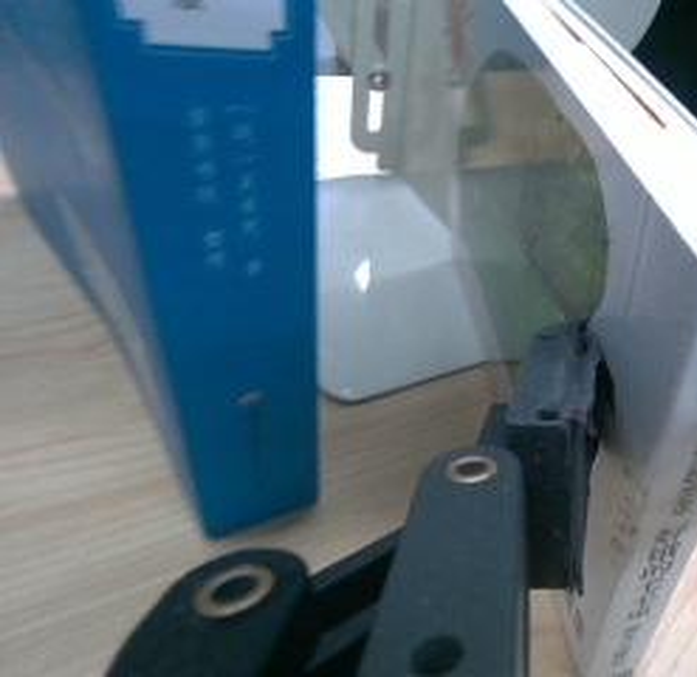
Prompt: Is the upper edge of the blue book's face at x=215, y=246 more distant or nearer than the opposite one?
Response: Nearer.

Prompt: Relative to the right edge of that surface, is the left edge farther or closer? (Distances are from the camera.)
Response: Closer.

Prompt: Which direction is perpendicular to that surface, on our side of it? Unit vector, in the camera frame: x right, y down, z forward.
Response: (0.34, 0.63, -0.69)

